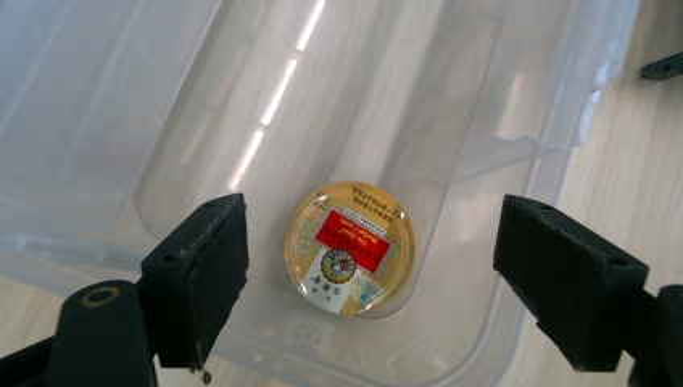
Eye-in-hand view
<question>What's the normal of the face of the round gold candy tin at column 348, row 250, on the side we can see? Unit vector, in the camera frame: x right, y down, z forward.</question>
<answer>(0.05, -0.11, -0.99)</answer>
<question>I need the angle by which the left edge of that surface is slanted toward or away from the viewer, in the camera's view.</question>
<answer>4 degrees toward</answer>
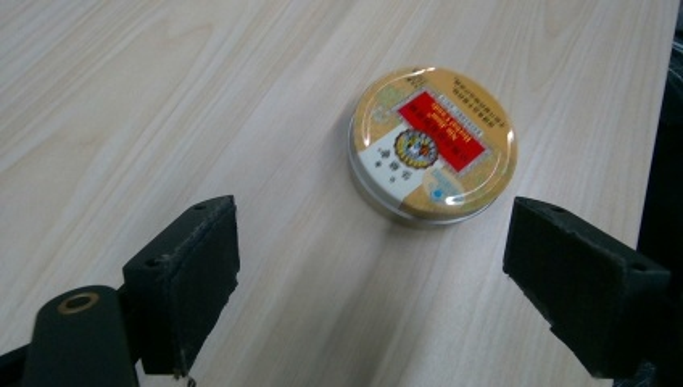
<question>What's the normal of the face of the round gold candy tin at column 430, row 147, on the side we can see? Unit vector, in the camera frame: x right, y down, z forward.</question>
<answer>(0.10, -0.37, -0.92)</answer>
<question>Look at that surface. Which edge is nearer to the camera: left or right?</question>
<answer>left</answer>
